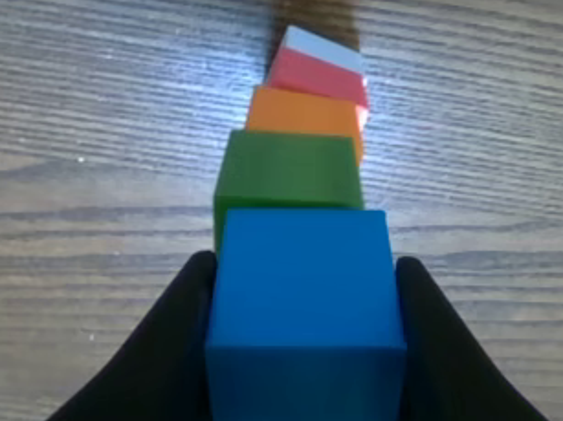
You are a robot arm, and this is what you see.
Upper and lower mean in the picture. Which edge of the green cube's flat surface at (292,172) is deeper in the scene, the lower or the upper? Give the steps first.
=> Normal (right, down, forward): (-0.01, -0.78, -0.63)
Result: Upper
